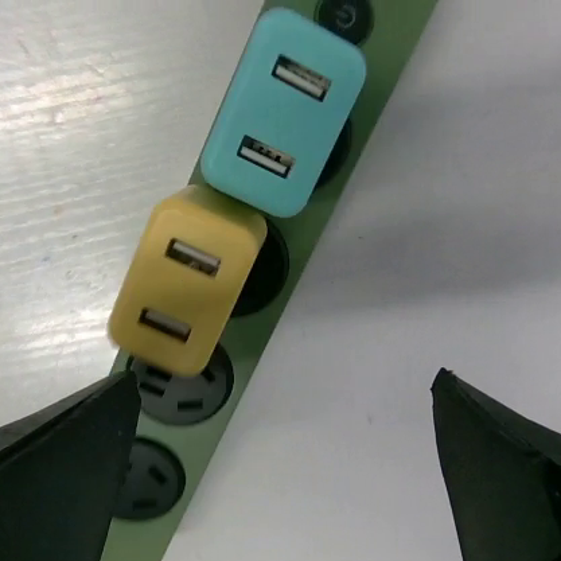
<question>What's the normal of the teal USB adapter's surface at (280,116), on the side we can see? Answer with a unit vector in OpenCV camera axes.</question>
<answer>(0.07, 0.28, -0.96)</answer>
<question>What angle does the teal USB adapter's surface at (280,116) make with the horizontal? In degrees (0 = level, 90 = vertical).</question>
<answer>2°</answer>
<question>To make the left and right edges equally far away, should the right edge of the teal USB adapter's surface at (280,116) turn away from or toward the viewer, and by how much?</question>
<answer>Turn it 4° toward the viewer</answer>
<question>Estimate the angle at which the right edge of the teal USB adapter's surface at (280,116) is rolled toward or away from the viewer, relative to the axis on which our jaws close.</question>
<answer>7° away from the viewer</answer>
